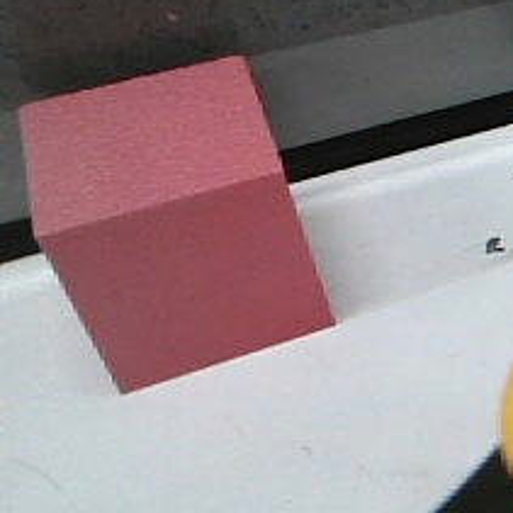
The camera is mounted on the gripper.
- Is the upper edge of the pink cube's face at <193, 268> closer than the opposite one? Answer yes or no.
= yes
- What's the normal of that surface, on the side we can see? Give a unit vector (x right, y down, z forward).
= [0.18, 0.60, -0.78]
